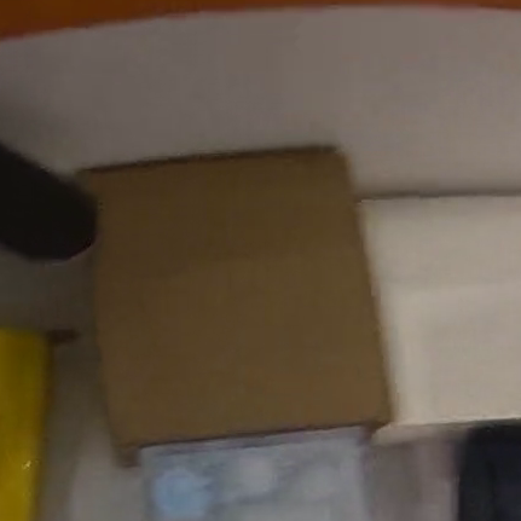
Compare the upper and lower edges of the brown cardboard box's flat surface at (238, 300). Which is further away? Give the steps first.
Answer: Normal (right, down, forward): x=0.10, y=-0.29, z=-0.95
Result: The upper edge
